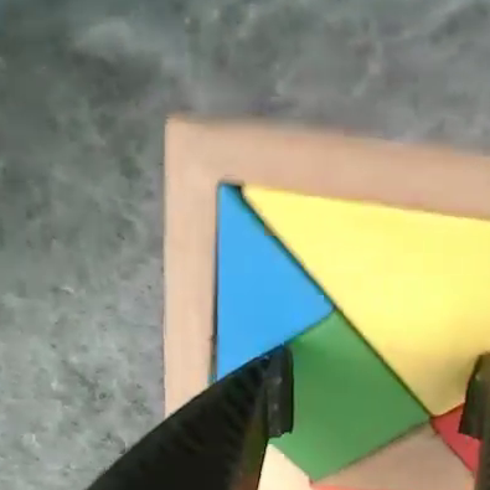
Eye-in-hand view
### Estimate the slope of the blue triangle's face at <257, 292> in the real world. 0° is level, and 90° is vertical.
5 degrees

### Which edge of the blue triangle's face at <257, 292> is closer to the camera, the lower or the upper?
The upper edge

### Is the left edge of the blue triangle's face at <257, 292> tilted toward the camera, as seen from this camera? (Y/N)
N

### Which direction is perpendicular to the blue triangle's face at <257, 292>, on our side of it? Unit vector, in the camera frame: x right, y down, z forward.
x=-0.21, y=0.45, z=-0.87

